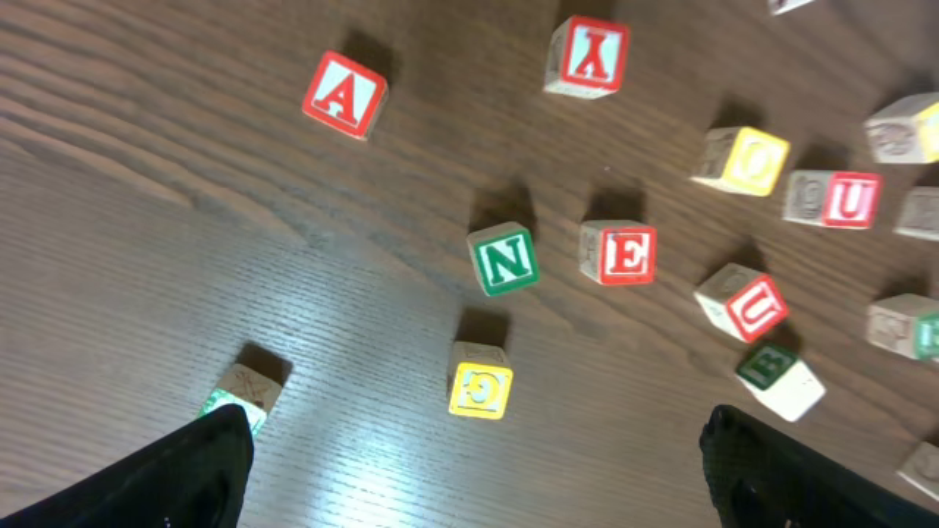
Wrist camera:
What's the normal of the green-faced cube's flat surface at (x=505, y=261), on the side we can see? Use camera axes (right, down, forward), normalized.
[0.10, 0.20, -0.97]
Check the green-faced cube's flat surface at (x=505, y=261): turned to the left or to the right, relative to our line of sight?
right
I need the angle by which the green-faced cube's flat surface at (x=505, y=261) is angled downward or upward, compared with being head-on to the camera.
down by 12 deg
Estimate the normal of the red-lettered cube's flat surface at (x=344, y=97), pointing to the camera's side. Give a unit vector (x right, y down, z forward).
[0.12, 0.21, -0.97]
